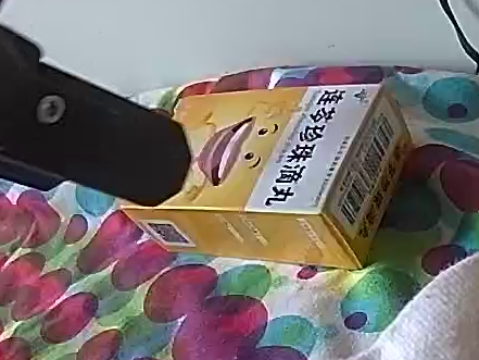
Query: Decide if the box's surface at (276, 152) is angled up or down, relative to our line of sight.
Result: Up.
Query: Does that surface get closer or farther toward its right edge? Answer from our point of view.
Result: Closer.
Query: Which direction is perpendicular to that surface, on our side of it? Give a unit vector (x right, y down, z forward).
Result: x=-0.51, y=-0.60, z=-0.62
